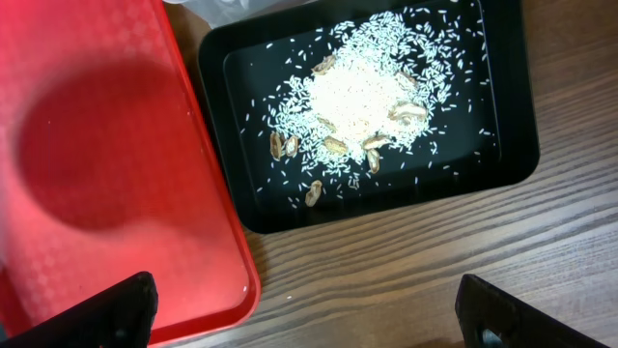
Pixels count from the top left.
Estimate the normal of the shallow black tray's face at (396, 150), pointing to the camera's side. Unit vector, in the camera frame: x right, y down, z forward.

[-0.05, 0.15, -0.99]

